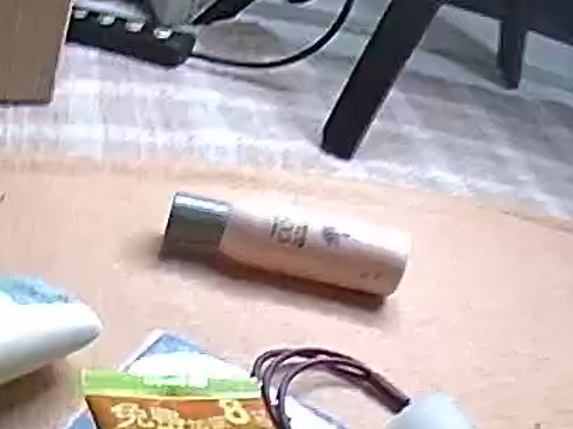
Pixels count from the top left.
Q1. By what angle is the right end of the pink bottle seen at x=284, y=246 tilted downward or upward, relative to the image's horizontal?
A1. Downward by 13 degrees

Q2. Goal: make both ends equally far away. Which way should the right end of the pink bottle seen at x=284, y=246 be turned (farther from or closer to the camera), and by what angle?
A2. Turn it closer to the camera by 3 degrees

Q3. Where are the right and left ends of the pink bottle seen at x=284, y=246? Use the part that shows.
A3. x=403, y=276 and x=164, y=221

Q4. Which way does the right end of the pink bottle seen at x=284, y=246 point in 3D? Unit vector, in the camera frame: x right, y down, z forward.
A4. x=0.97, y=0.26, z=0.04

